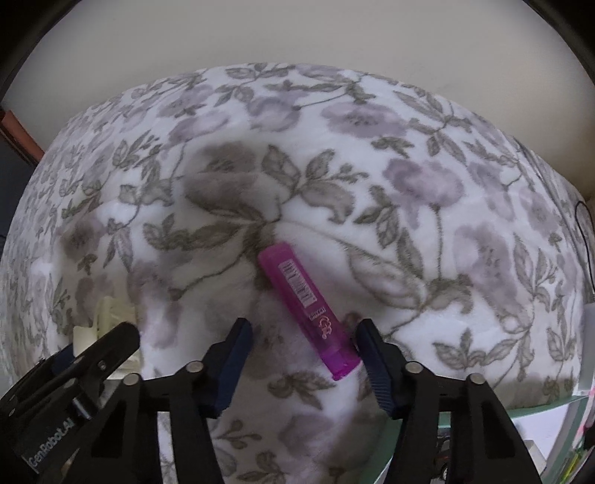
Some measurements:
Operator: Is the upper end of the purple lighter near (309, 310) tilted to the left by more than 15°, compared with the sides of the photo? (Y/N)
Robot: Y
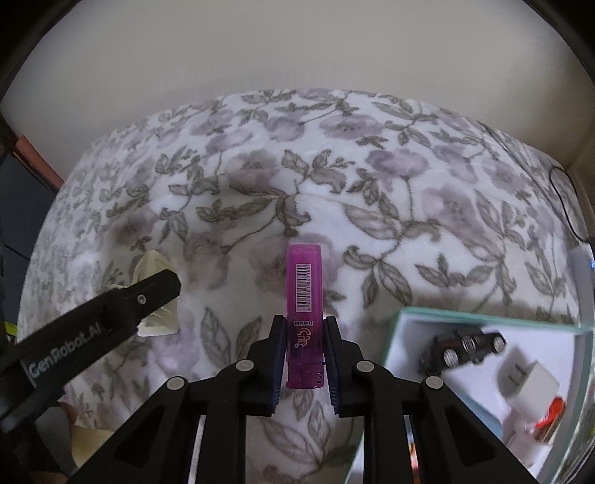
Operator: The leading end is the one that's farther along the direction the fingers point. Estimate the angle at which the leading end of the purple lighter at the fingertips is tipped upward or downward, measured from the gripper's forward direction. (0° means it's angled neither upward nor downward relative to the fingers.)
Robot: 58° upward
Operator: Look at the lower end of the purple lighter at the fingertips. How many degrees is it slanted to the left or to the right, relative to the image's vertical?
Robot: 1° to the left
